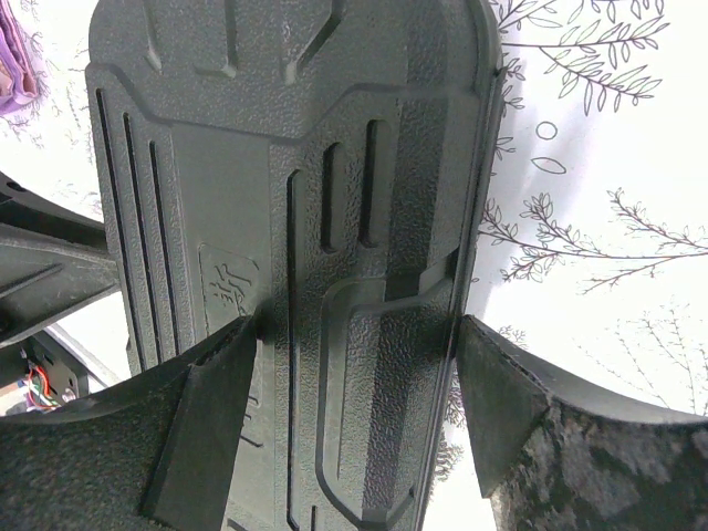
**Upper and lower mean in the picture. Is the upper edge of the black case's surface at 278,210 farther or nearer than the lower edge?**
nearer

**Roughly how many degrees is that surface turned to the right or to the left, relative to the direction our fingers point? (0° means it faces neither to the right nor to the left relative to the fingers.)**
to the left by 35°

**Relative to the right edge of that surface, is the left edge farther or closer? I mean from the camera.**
farther

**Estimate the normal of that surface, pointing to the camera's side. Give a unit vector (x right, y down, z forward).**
[-0.53, 0.27, -0.80]

